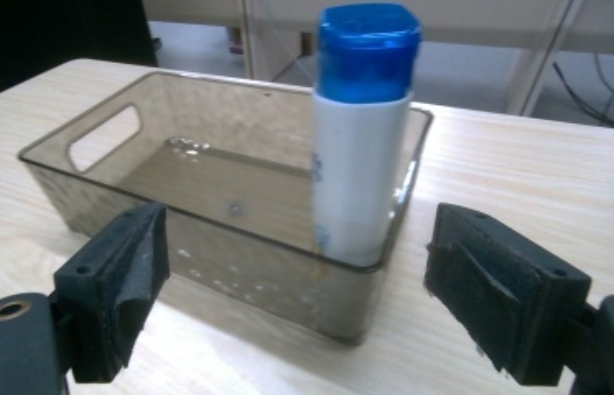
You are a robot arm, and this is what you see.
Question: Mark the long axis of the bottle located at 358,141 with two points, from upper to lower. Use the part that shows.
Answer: 369,3 and 347,264

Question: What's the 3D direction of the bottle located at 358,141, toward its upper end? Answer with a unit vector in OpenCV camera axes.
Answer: x=-0.01, y=-0.78, z=-0.63

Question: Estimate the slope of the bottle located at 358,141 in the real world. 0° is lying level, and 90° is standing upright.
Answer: 86°

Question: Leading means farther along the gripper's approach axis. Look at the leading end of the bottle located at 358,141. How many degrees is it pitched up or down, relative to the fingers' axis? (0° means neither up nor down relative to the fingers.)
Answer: down by 69°

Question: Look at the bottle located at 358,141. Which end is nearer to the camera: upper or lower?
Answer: upper

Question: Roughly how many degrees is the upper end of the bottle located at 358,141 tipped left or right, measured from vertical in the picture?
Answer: right by 5°

